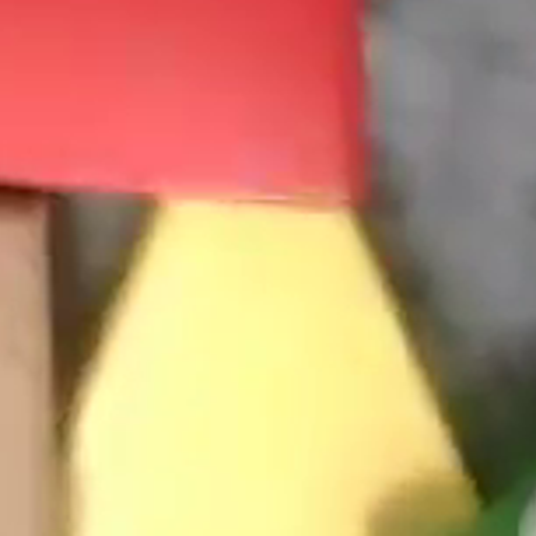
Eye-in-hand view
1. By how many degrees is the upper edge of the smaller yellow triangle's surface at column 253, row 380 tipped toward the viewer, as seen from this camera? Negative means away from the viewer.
35
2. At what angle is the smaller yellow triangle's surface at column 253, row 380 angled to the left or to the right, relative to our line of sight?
To the right by 1 degree
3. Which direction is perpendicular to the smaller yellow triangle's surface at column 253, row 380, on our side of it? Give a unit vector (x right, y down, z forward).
[0.03, 0.53, -0.85]
